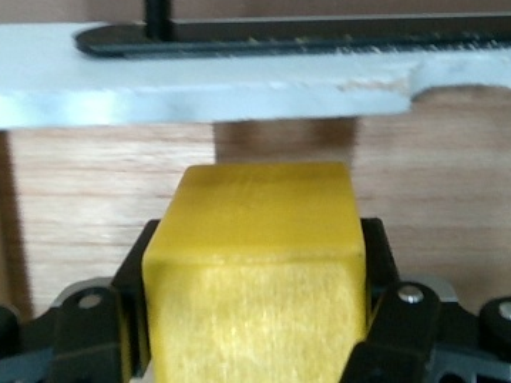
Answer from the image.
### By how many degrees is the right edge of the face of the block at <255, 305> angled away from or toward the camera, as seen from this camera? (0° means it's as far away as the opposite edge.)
5 deg toward.

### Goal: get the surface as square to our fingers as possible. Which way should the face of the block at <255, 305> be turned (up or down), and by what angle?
Turn it 1 deg up.

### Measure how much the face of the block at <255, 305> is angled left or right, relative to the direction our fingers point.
1 deg left.

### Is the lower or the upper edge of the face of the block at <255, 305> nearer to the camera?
Upper.

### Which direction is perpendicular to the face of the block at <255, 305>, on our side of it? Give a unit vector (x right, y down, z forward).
(-0.08, 0.39, -0.92)

